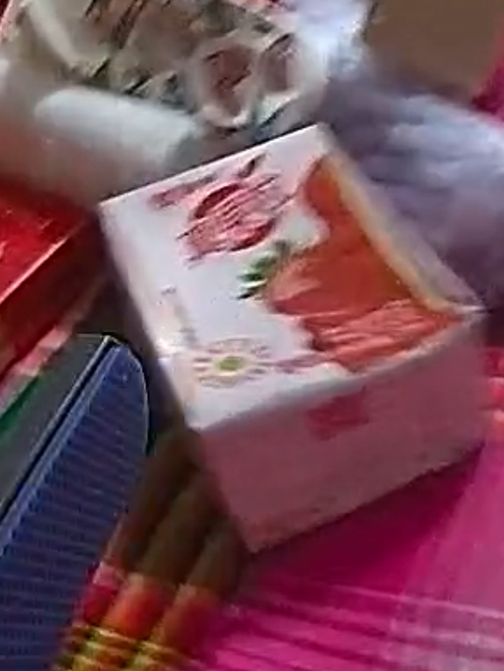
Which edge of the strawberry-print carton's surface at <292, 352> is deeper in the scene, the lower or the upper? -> the upper edge
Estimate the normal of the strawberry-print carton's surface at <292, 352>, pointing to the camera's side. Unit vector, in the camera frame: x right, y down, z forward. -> [-0.19, -0.69, -0.69]
